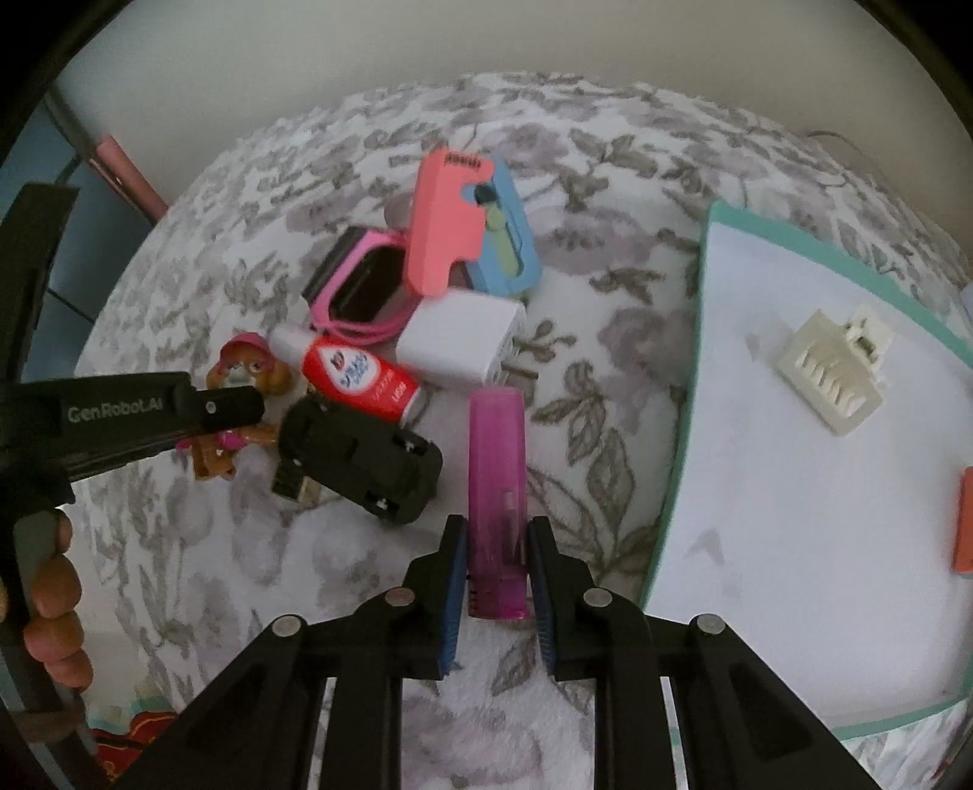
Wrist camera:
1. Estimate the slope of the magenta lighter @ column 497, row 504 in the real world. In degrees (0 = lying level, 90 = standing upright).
6 degrees
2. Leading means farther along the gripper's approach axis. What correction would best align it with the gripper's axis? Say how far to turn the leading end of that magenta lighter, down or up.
Turn it 51 degrees down
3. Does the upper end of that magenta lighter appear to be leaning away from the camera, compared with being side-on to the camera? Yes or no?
Yes
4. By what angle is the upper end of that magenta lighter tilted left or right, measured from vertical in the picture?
2 degrees left
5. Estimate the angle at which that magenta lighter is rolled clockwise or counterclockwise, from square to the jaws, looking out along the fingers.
3 degrees counterclockwise
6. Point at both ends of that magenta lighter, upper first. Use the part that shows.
column 492, row 387 and column 501, row 619
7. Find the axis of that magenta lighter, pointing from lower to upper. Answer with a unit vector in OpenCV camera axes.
x=-0.03, y=-0.87, z=0.49
